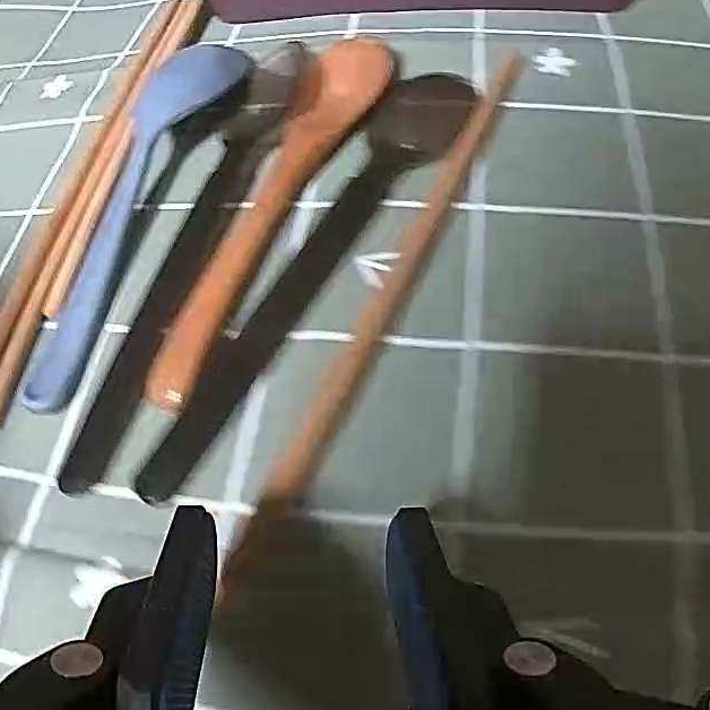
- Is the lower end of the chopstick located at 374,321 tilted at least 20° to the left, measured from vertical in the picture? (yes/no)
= Yes
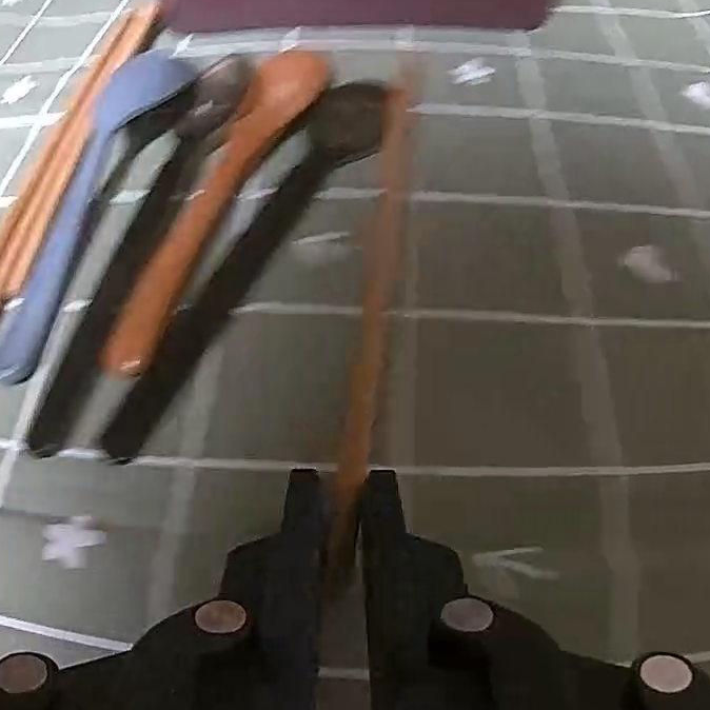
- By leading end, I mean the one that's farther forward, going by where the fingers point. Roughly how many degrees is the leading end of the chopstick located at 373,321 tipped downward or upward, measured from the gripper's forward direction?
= 38° up
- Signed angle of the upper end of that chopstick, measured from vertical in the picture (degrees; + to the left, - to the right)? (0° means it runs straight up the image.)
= -8
